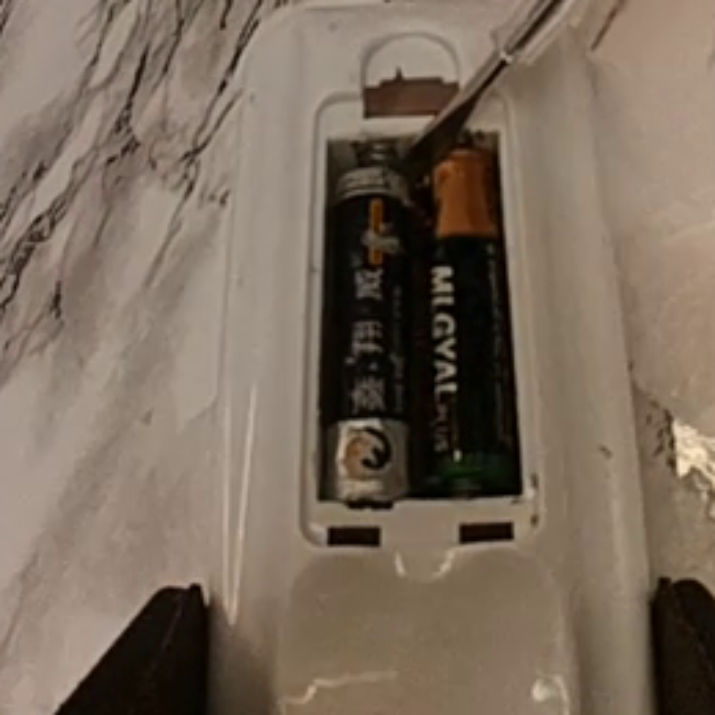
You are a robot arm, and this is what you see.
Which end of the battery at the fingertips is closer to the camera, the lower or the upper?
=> Lower.
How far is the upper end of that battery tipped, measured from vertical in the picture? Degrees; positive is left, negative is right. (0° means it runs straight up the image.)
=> 0
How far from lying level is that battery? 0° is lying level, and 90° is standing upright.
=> 3 deg.
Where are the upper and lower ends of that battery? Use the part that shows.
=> [365, 144] and [366, 504]
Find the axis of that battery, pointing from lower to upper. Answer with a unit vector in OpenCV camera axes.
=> (0.00, -0.93, 0.37)
